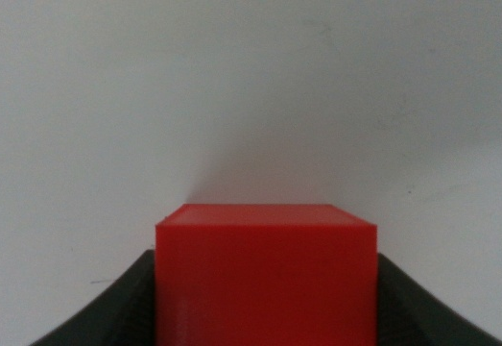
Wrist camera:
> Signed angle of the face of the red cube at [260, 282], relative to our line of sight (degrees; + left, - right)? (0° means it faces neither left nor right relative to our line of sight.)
-5
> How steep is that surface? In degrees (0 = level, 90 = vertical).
1 degree
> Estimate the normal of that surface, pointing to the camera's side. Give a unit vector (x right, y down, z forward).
(0.06, -0.01, -1.00)
